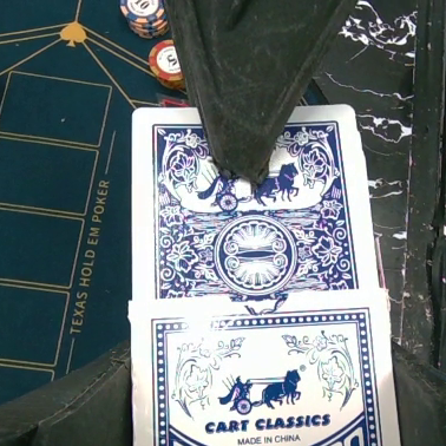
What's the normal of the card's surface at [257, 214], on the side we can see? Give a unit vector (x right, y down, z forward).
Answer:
x=-0.04, y=-0.38, z=-0.93
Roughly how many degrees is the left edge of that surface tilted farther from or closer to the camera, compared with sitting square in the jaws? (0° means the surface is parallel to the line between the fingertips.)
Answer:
Closer to the camera by 3 degrees.
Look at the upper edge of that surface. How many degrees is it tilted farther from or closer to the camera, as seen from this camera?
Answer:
Farther from the camera by 23 degrees.
